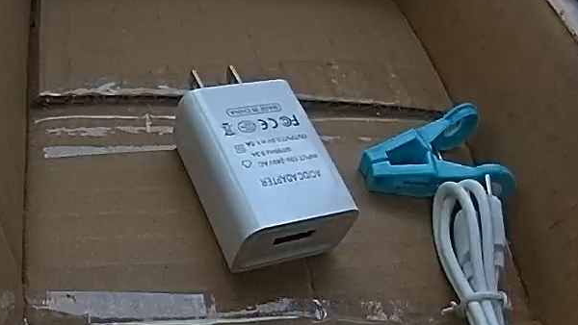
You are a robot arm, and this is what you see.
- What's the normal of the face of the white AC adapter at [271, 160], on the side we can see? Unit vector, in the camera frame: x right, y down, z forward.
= x=0.30, y=-0.60, z=-0.74
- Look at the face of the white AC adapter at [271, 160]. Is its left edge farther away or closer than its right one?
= closer
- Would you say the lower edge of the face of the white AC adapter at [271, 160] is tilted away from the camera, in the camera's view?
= no
